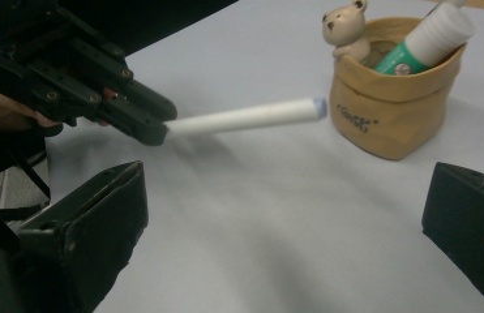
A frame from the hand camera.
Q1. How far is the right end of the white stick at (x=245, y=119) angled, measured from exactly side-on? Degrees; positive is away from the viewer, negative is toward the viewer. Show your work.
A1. Ends: right (x=326, y=107); left (x=164, y=131)
Axis, left to right (right, down, forward): x=0.83, y=-0.05, z=-0.55
Result: -35

